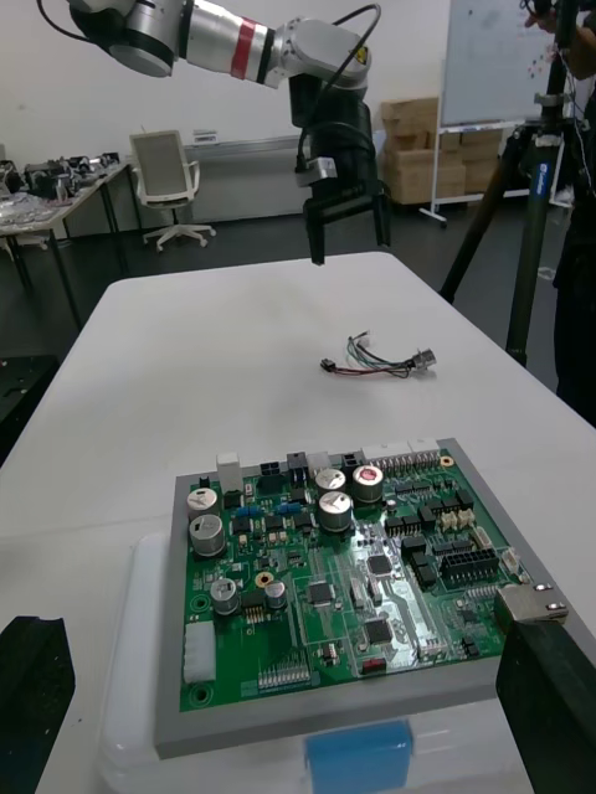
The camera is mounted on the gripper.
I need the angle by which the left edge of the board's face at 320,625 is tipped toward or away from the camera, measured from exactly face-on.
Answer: away by 2 degrees
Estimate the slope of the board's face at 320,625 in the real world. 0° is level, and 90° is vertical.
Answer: 2 degrees
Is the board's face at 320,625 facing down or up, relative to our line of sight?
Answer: up
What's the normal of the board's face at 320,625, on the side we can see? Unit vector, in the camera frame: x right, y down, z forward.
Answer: (-0.06, -0.84, -0.54)
